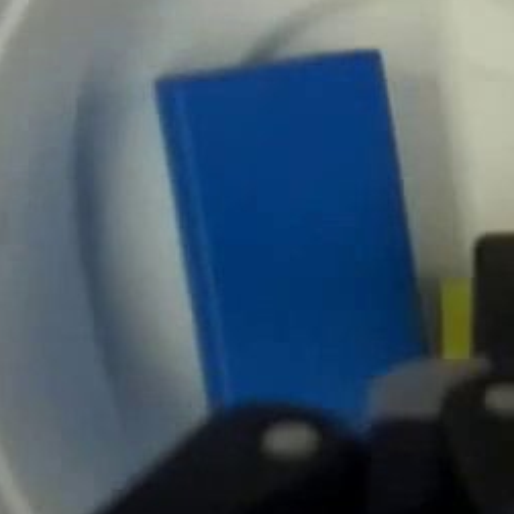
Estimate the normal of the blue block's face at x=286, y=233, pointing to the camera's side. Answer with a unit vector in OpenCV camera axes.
[0.09, 0.06, -0.99]
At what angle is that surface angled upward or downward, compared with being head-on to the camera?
Downward by 3 deg
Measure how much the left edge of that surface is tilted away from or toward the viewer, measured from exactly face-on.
Toward the viewer by 6 deg
